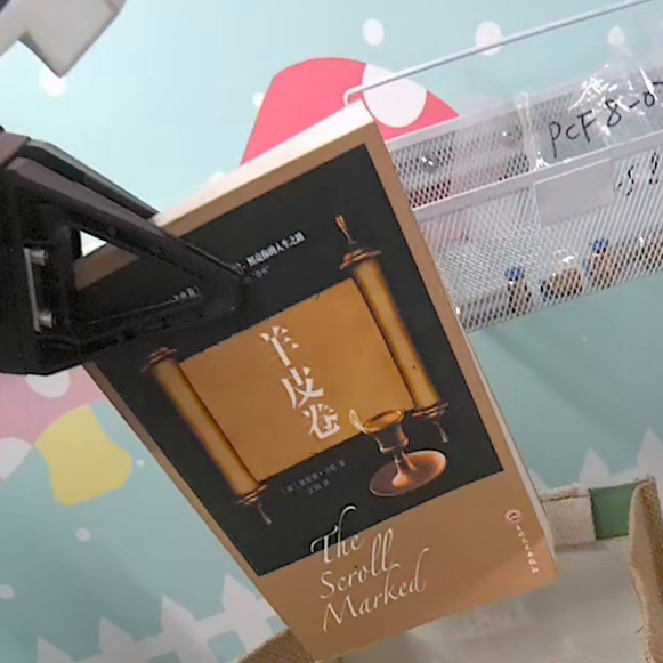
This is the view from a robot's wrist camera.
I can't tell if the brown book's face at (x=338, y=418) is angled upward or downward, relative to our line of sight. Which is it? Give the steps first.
Normal (right, down, forward): x=-0.07, y=0.29, z=-0.95
Result: down
